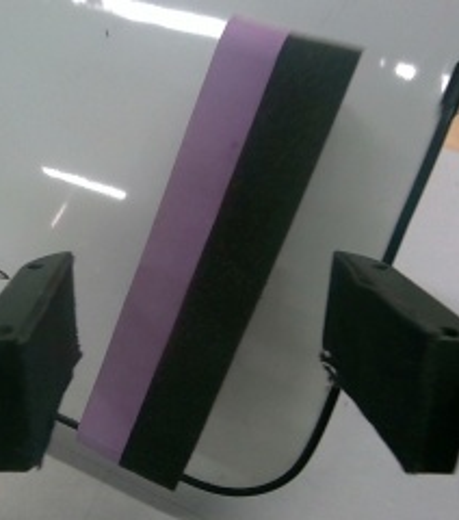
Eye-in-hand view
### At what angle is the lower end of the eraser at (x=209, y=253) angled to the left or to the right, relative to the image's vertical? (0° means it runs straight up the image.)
24 degrees left

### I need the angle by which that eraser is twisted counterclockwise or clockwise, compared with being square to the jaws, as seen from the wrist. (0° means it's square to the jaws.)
22 degrees CW

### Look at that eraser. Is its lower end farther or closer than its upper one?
farther

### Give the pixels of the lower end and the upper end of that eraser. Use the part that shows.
(x=116, y=463) and (x=306, y=32)

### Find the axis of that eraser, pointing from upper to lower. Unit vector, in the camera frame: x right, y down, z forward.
(-0.40, 0.90, 0.16)

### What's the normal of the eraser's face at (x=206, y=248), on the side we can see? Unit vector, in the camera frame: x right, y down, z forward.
(-0.10, 0.13, -0.99)

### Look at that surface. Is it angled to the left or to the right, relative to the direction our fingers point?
left

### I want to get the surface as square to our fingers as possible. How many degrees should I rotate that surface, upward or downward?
turn it 10 degrees down

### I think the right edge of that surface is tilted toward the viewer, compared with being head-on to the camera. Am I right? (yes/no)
yes

